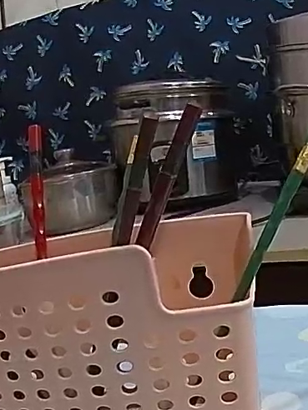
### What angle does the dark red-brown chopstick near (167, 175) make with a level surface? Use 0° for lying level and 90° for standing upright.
64°

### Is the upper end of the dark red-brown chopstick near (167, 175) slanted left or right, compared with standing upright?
Right

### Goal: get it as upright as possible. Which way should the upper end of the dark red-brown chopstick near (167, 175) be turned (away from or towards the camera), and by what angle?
Turn it away from the camera by 6°

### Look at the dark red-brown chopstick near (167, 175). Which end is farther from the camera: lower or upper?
Lower

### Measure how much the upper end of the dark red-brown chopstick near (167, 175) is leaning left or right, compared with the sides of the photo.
Right by 20°

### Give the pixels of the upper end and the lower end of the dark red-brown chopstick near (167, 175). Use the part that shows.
(194, 104) and (142, 247)

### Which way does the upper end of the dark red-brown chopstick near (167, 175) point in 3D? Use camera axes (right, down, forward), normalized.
x=0.29, y=-0.92, z=-0.24

